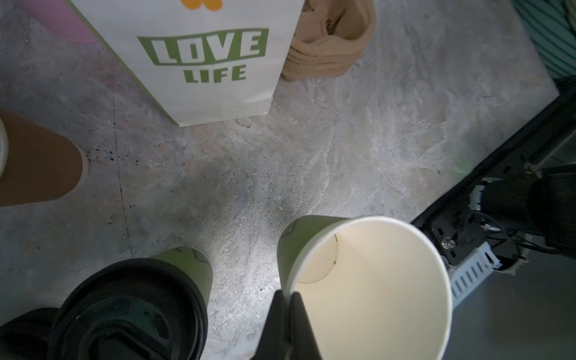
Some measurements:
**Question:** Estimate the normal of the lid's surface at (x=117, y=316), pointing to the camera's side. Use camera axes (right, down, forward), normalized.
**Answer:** x=0.16, y=-0.13, z=-0.98

